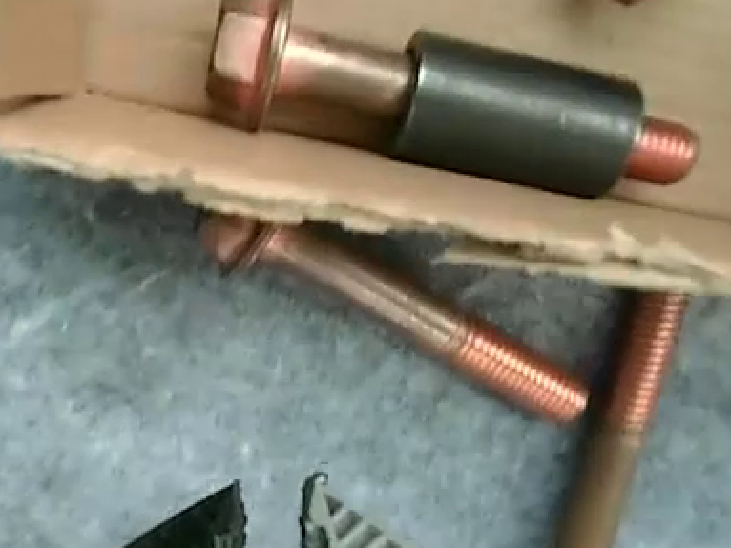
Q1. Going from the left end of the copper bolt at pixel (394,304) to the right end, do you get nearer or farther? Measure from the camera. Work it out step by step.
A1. Ends: right (584,408); left (211,205)
Axis, left to right (right, down, forward): [0.82, 0.45, 0.35]
Result: farther

